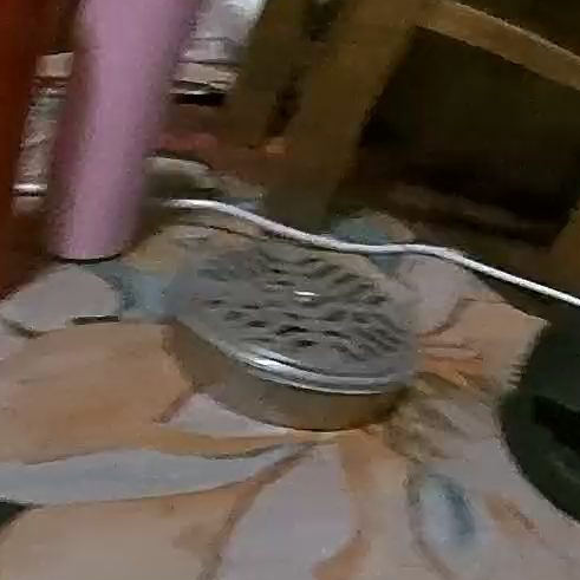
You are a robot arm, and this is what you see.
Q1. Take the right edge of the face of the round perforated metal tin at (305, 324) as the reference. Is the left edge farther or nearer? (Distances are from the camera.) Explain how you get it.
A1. Normal (right, down, forward): [0.30, -0.83, -0.47]
Result: Nearer

